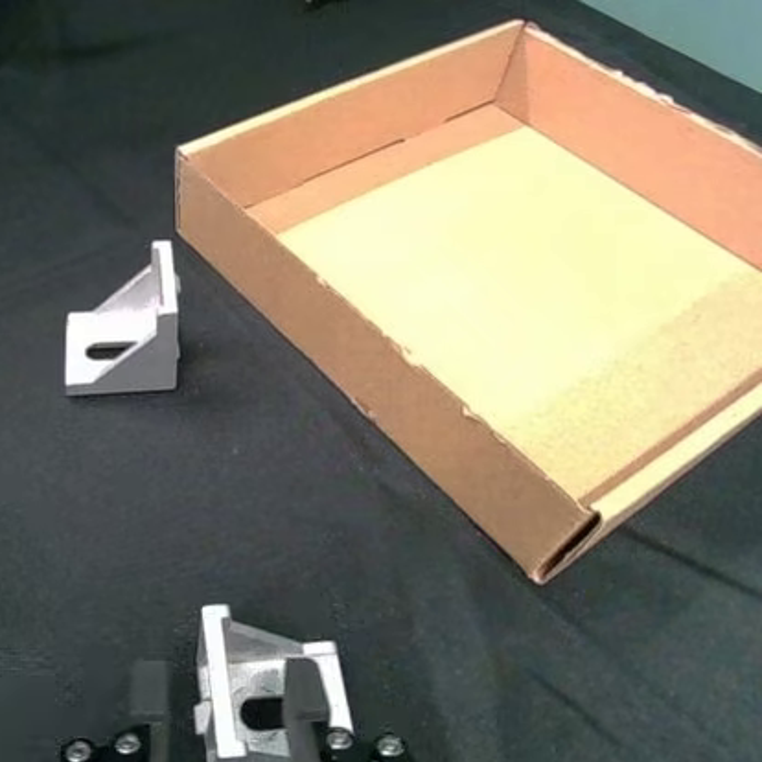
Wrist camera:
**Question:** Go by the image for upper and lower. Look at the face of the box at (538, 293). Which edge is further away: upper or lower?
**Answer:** upper

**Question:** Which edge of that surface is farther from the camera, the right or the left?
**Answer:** right

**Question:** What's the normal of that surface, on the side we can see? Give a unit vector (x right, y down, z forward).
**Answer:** (0.25, -0.63, -0.73)

